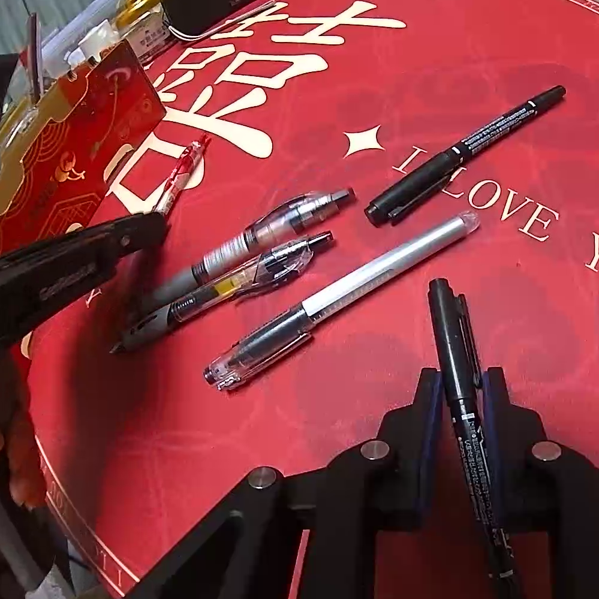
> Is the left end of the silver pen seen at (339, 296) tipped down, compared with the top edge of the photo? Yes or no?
Yes.
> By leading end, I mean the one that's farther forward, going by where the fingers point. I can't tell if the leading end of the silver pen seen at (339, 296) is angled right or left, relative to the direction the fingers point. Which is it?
Right.
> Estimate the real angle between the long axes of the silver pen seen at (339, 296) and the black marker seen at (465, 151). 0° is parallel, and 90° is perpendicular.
10°.
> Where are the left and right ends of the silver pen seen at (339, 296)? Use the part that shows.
(209, 384) and (476, 213)
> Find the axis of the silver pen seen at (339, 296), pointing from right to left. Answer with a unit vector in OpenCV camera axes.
[-0.84, 0.53, 0.14]
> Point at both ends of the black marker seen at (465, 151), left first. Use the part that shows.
(370, 221) and (564, 87)
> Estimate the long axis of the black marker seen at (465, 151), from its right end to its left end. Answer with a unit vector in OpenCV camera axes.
[-0.76, 0.65, 0.06]
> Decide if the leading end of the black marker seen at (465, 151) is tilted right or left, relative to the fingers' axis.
Right.
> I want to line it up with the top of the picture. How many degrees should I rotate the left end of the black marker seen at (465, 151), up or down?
Turn it up by 35°.
